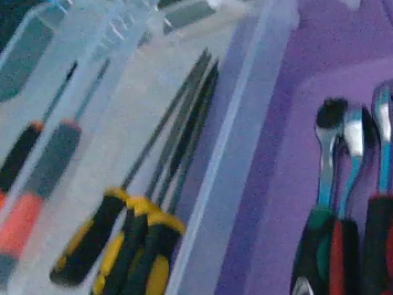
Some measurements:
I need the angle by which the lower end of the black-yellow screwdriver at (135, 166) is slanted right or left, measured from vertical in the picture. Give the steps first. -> Ends: lower (61, 286); upper (206, 53)
Result: Left by 32 degrees
